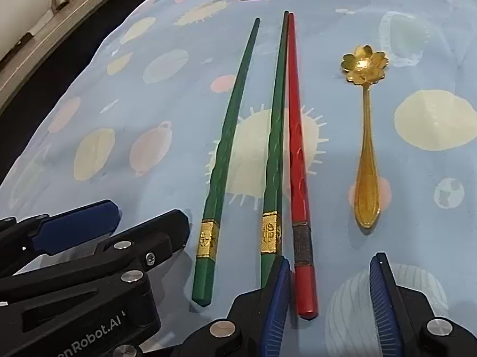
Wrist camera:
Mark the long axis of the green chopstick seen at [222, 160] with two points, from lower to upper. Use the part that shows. [200, 306] and [258, 18]
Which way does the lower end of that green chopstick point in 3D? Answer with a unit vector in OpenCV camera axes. (-0.12, 0.80, -0.59)
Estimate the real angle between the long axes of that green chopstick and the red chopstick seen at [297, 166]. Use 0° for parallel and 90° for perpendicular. 3°
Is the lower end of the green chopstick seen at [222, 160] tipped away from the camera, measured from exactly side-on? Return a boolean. false
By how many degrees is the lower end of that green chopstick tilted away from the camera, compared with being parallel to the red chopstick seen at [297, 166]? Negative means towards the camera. 1
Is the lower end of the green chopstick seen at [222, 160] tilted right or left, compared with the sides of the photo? left
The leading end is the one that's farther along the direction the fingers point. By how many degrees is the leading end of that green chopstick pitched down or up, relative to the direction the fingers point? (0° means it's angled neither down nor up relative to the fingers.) up by 40°
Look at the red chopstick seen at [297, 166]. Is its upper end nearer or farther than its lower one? farther
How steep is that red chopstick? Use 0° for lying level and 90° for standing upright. 1°
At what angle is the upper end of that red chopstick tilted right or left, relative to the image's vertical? left by 3°
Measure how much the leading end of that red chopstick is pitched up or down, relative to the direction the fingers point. up by 40°
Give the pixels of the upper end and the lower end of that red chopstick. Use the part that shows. [291, 13] and [308, 319]
